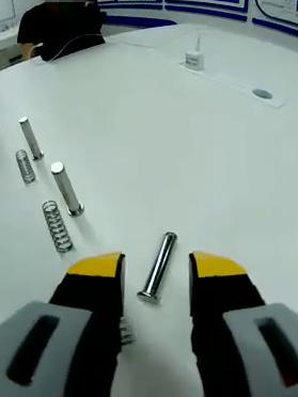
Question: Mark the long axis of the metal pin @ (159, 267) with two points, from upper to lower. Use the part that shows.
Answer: (171, 232) and (146, 301)

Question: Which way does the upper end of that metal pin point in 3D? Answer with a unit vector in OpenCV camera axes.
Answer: [0.33, -0.71, 0.62]

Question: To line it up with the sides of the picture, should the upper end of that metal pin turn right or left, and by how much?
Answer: Turn it left by 20°.

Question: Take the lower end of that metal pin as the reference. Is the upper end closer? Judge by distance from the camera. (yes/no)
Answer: No.

